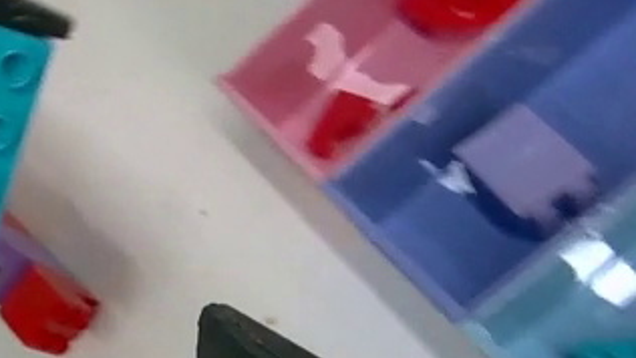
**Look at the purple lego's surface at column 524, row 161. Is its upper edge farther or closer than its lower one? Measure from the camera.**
farther

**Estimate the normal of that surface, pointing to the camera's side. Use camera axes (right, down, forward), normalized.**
x=-0.25, y=-0.30, z=-0.92

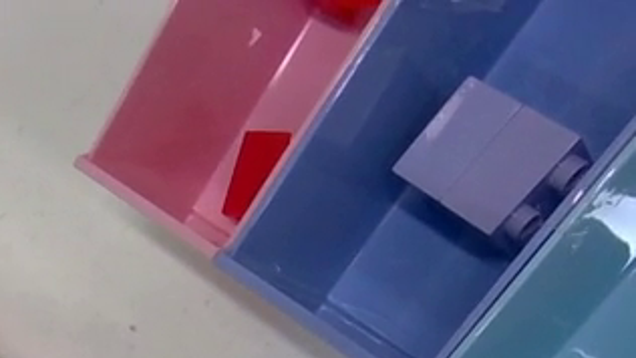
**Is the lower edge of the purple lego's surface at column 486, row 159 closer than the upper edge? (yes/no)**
yes

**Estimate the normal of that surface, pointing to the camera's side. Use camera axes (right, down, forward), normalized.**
x=-0.40, y=-0.29, z=-0.87

